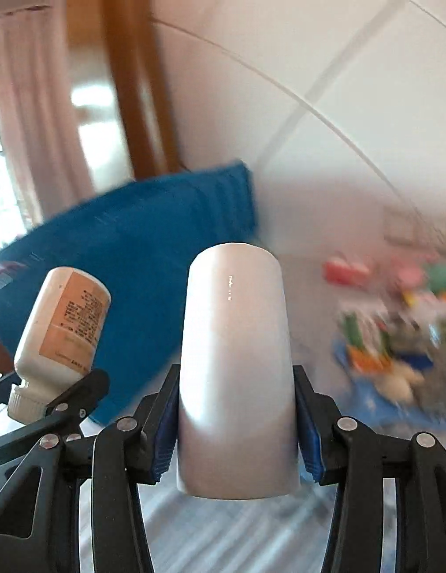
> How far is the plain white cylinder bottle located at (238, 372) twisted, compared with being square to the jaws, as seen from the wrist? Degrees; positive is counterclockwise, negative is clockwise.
1
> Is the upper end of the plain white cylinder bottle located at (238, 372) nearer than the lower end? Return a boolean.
False
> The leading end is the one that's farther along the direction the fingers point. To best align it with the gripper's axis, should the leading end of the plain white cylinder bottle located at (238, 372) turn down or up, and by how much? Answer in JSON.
{"turn": "down", "degrees": 48}
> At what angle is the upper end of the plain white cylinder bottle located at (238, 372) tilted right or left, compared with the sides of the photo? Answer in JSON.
{"direction": "left", "degrees": 1}
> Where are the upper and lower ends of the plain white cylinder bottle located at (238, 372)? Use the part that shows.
(237, 243) and (239, 499)
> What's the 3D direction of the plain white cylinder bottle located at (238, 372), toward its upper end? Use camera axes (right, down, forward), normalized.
x=0.02, y=-0.86, z=0.51
